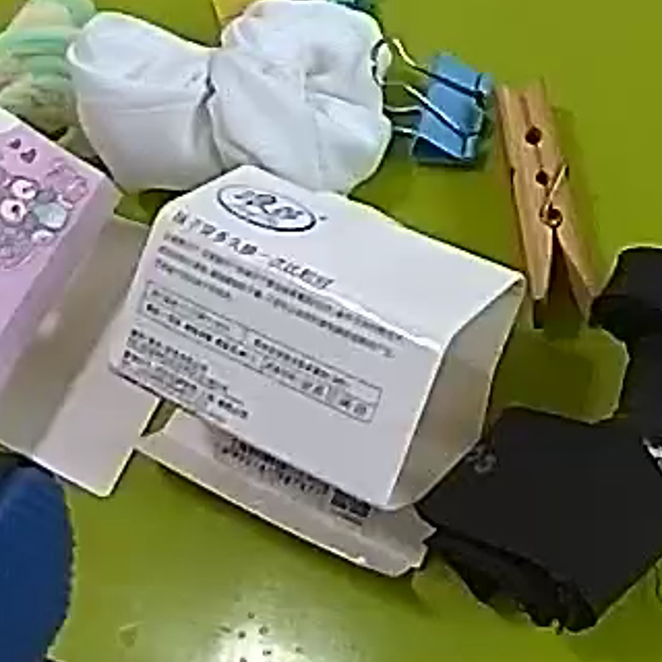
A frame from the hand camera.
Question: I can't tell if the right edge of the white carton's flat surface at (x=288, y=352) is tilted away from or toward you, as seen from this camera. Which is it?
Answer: Toward

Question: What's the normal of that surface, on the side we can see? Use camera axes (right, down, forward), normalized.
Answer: [-0.44, -0.06, -0.90]

